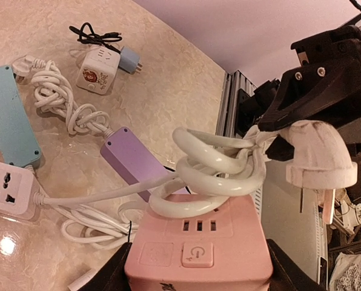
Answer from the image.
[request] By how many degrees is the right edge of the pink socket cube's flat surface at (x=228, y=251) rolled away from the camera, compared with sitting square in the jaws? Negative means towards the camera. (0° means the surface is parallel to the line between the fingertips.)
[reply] 0
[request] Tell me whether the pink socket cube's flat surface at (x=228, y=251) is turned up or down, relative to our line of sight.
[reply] up
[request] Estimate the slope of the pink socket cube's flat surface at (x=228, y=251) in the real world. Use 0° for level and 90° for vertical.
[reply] 49 degrees
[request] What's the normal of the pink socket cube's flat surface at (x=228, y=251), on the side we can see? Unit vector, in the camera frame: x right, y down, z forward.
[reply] (-0.04, -0.90, -0.44)
